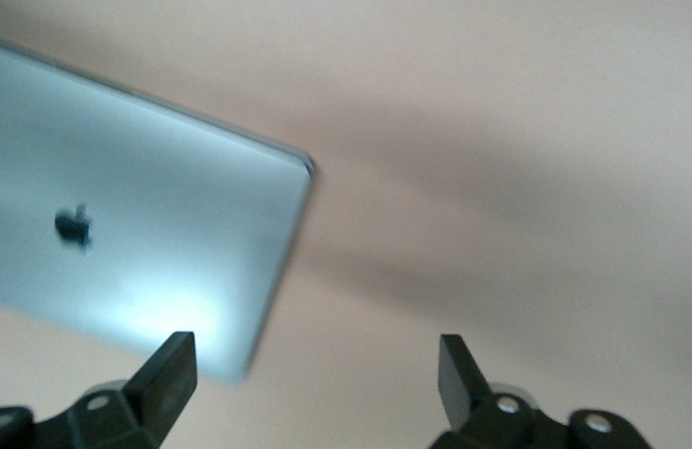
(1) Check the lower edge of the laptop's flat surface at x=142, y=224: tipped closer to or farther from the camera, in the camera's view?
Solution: Farther.
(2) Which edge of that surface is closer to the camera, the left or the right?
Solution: Right.
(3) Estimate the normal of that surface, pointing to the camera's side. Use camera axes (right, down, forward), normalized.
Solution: x=-0.09, y=0.42, z=-0.90
